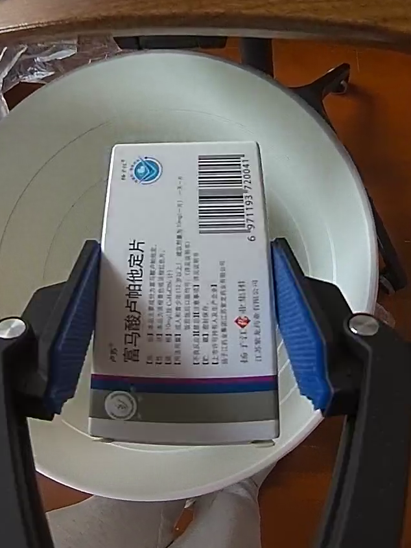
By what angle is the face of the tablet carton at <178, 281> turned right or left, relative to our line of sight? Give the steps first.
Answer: Normal (right, down, forward): x=-0.07, y=-0.28, z=-0.96
Result: 8 deg left.
